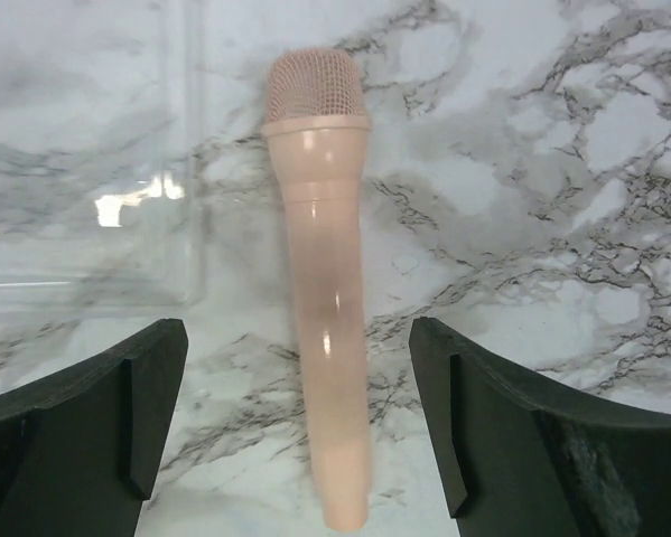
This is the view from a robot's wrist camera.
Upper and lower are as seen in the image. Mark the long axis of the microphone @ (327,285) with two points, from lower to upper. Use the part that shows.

(348,531) and (307,49)

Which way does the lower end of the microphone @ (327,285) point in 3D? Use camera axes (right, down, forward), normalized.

x=0.08, y=0.97, z=0.23

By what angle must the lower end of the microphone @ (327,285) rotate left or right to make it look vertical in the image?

turn it left by 5°

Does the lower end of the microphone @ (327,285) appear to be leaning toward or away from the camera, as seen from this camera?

away

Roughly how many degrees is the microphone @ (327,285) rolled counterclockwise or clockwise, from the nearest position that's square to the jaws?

counterclockwise by 5°

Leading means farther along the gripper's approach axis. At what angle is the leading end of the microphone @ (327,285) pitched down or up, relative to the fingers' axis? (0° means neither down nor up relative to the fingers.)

up by 54°

